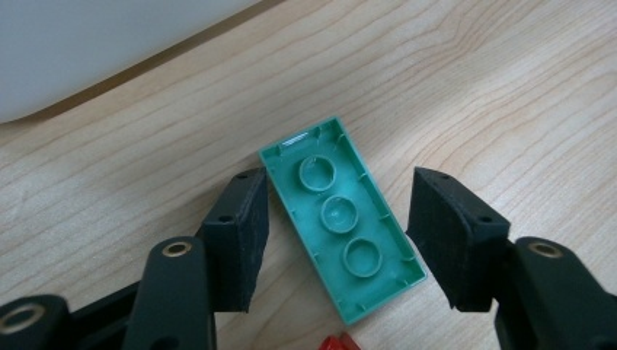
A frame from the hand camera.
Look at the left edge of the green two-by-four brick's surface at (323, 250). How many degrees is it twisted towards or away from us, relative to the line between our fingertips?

Towards by 6°

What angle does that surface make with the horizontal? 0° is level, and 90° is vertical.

1°

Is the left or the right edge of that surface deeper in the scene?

Right

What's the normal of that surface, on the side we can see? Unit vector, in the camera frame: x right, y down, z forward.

x=0.10, y=-0.25, z=-0.96

